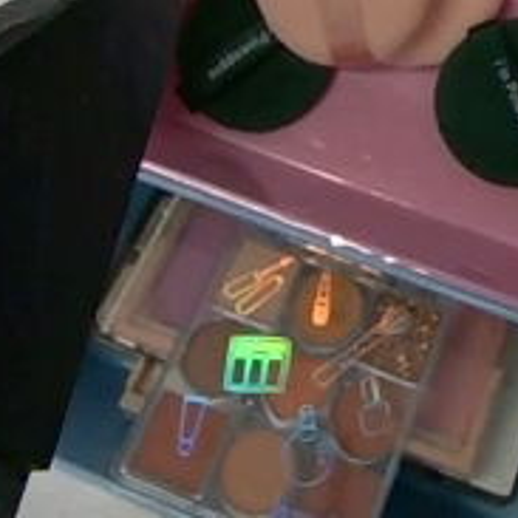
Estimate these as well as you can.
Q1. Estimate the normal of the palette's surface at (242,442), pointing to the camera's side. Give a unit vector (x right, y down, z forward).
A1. (-0.16, -0.28, -0.95)

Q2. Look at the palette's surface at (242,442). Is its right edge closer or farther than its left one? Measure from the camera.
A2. closer

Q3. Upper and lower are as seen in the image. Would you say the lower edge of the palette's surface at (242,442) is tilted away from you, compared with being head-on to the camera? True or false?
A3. false

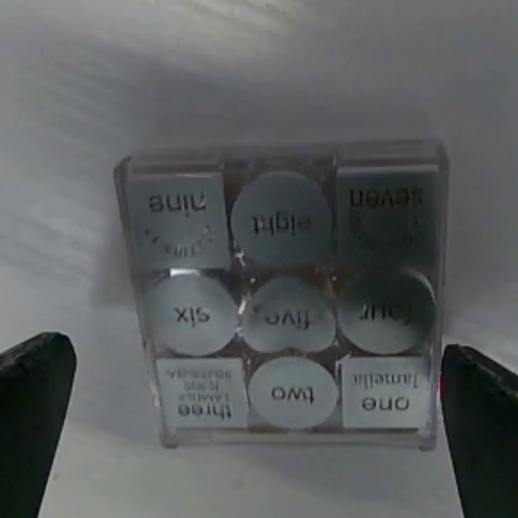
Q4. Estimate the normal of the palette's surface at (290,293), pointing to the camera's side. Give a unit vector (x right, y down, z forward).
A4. (-0.13, 0.45, -0.88)

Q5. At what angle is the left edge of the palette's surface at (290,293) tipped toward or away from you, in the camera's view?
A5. away by 6°

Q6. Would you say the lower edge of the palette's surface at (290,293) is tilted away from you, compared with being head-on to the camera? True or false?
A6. true

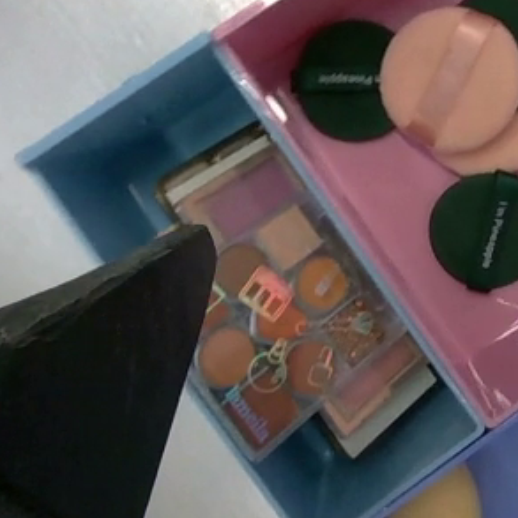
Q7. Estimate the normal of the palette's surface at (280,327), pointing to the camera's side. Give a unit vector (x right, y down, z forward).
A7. (0.21, -0.14, -0.97)

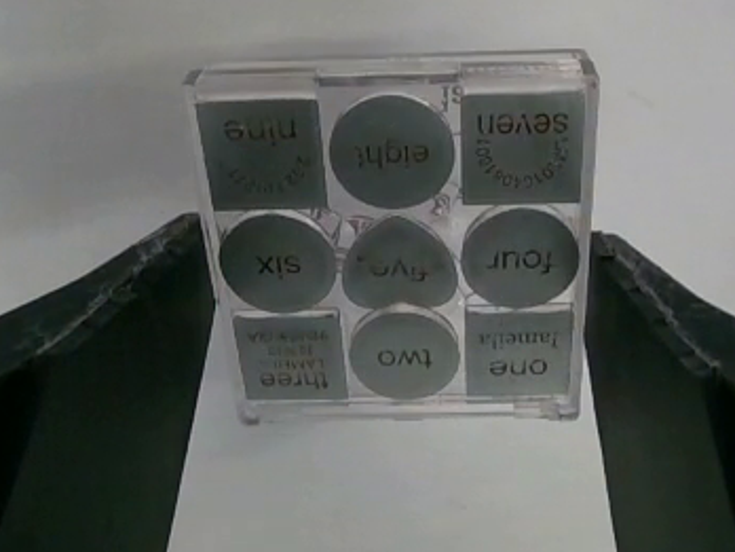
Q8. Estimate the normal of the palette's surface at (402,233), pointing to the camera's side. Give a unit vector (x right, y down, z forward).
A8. (-0.08, 0.54, -0.84)

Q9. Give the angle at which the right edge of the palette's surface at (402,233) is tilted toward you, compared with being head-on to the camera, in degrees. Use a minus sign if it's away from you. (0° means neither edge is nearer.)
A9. 3

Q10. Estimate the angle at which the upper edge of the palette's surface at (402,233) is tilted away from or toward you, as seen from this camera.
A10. toward by 30°

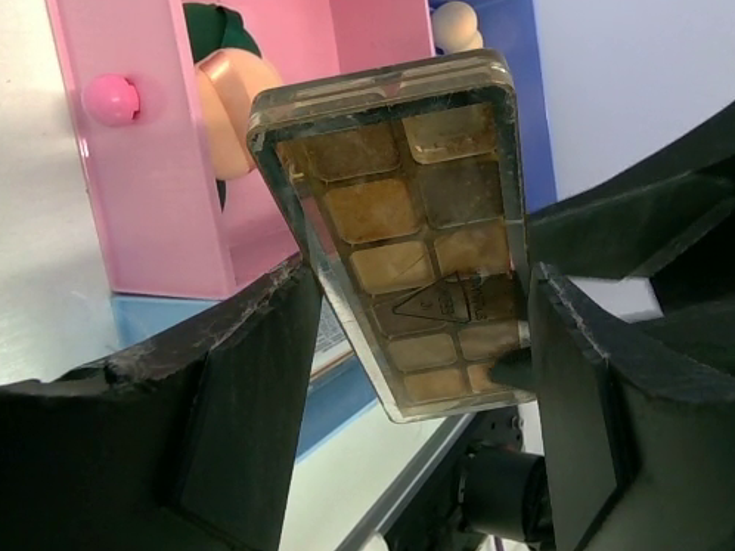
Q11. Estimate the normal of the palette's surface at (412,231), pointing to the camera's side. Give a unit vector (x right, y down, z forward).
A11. (-0.05, 0.76, -0.64)

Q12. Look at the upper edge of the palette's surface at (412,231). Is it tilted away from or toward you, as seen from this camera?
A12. toward

